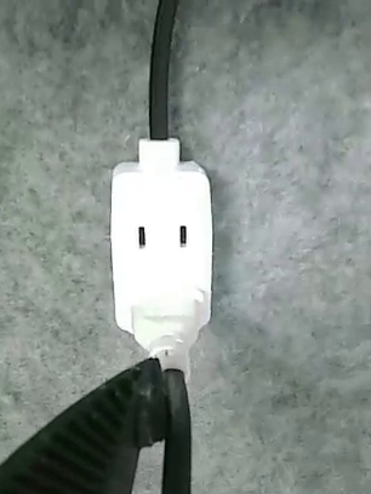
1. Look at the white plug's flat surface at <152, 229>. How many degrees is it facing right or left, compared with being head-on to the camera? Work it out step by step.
Normal (right, down, forward): (0.00, 0.03, -1.00)
Result: 4 degrees left
